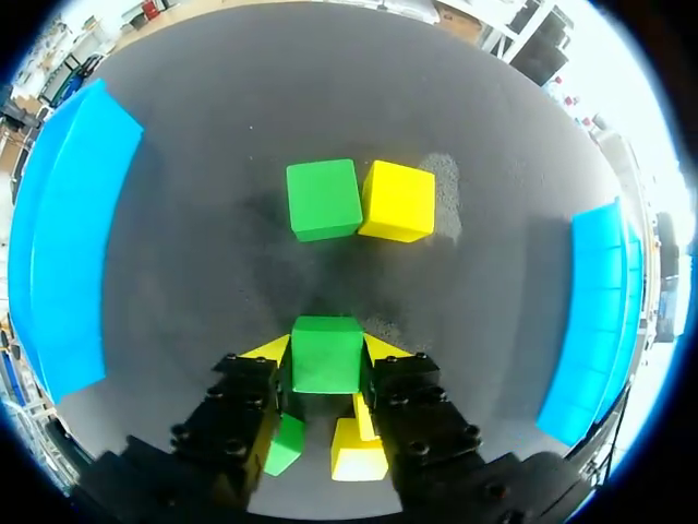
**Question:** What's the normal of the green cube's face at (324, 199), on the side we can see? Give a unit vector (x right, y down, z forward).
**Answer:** (0.09, 0.03, -1.00)

